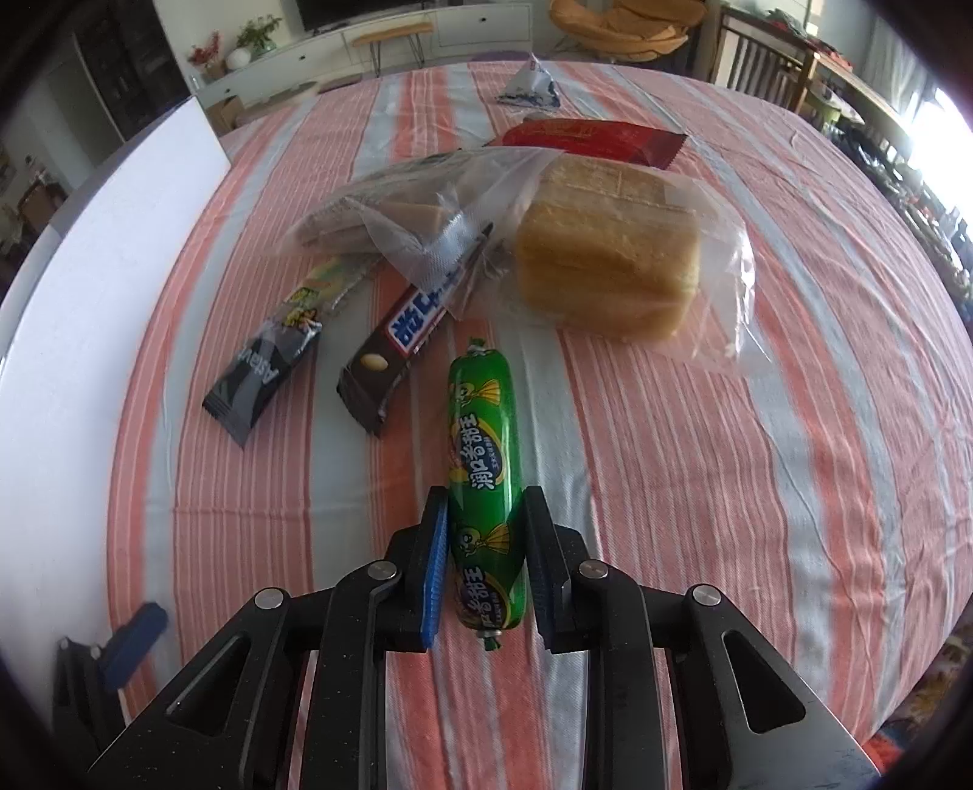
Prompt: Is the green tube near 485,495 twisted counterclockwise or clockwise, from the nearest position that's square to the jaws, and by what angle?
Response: counterclockwise by 3°

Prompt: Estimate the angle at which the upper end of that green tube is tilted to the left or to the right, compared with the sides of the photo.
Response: to the left by 3°

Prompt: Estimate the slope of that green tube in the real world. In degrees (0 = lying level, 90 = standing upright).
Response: 5°

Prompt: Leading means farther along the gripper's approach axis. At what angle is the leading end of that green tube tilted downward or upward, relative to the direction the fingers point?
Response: upward by 57°

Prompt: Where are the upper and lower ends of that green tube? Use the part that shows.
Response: 478,338 and 493,649

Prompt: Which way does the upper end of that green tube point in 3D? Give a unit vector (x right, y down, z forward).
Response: x=-0.05, y=-0.94, z=0.33

